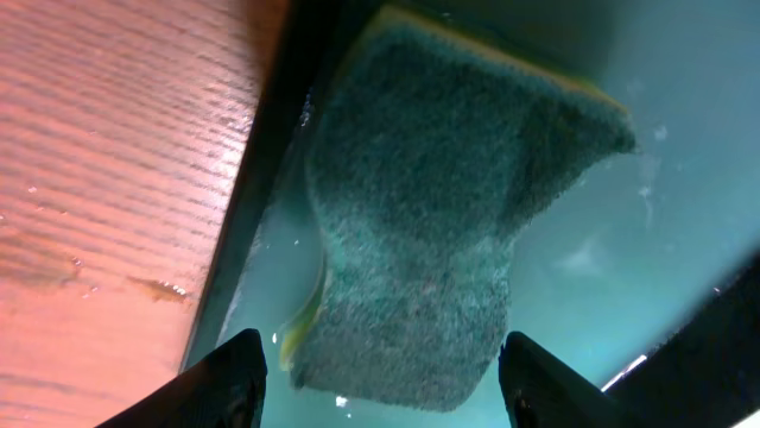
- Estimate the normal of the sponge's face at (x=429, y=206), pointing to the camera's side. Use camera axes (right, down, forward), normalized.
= (0.04, 0.45, -0.89)
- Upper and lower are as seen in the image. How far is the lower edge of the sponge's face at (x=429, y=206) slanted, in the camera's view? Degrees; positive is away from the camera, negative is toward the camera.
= 26
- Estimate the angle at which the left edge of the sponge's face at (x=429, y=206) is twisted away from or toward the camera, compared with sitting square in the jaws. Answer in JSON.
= {"direction": "toward", "degrees": 3}
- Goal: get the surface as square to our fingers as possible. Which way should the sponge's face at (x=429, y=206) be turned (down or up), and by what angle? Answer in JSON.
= {"turn": "up", "degrees": 1}
